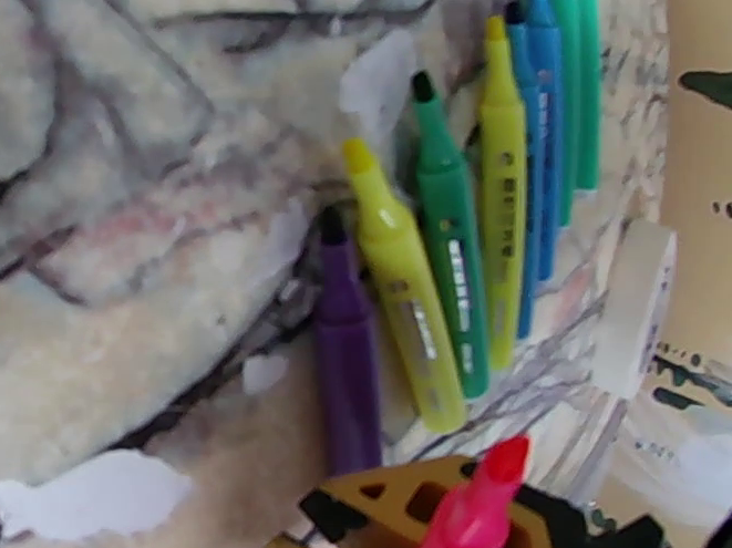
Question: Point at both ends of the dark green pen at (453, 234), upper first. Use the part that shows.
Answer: (415, 73) and (473, 398)

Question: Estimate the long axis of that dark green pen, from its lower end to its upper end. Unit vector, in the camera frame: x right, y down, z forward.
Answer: (-0.22, -0.74, -0.63)

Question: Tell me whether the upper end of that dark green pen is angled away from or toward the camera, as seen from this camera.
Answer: toward

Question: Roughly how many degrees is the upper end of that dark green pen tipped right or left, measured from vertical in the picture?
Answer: left by 10°

